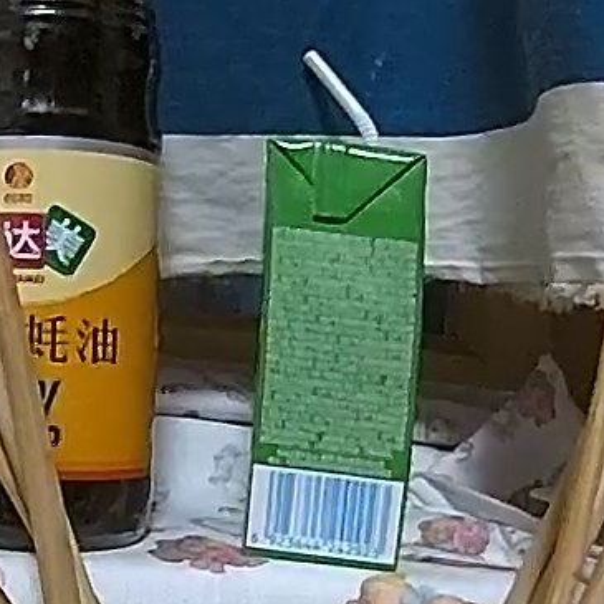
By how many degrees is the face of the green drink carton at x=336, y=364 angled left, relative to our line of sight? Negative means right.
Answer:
-6
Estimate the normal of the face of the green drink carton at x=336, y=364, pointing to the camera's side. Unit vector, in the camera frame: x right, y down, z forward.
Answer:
[0.07, -0.05, -1.00]
